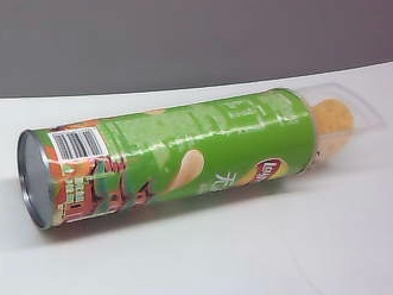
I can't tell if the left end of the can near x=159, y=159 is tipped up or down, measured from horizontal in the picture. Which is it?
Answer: down
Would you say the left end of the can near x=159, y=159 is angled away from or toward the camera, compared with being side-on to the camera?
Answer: toward the camera
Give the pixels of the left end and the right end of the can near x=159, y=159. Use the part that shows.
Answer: x=20, y=187 and x=317, y=126
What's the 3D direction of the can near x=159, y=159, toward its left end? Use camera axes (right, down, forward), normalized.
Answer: [-0.81, 0.17, -0.56]
